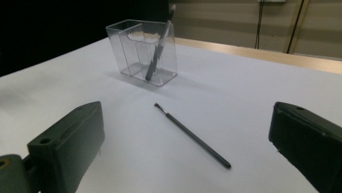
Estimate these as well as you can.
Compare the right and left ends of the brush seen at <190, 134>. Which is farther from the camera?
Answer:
the left end
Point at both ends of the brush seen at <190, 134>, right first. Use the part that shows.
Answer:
<230, 168> and <154, 103>
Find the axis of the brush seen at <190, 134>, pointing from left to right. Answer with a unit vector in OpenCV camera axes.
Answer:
(0.59, 0.42, -0.69)
